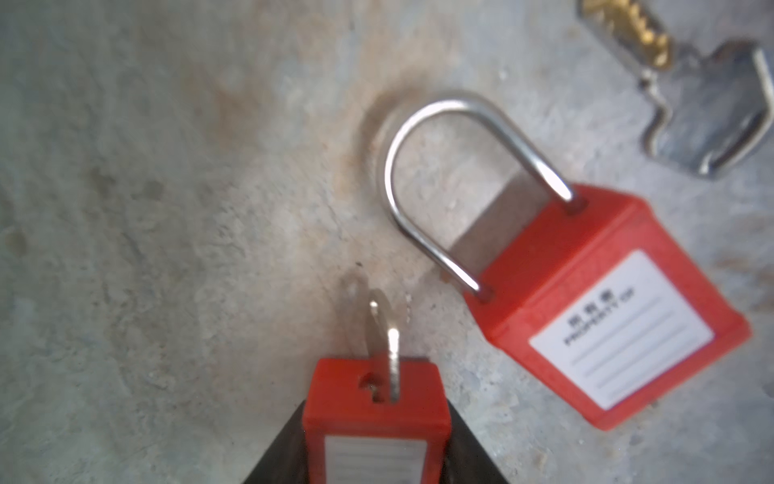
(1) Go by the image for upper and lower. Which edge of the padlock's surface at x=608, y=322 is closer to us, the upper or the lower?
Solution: the upper edge
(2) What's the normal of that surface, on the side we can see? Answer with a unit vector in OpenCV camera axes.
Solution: (0.01, 0.33, -0.95)
